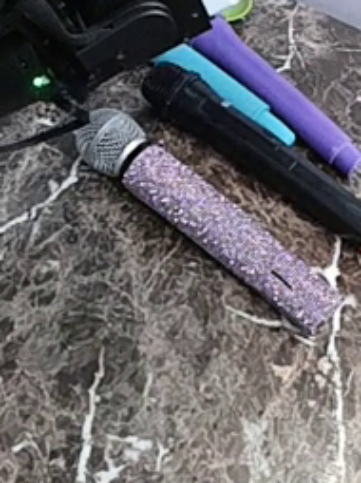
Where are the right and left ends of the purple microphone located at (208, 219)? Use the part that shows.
(329, 318) and (83, 123)
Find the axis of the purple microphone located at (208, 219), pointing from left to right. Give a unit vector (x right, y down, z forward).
x=0.76, y=0.61, z=-0.21
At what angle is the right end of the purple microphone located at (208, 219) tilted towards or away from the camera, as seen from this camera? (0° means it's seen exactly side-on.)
Towards by 12°.
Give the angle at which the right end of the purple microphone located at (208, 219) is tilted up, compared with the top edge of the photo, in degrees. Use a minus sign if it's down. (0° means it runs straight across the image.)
-38
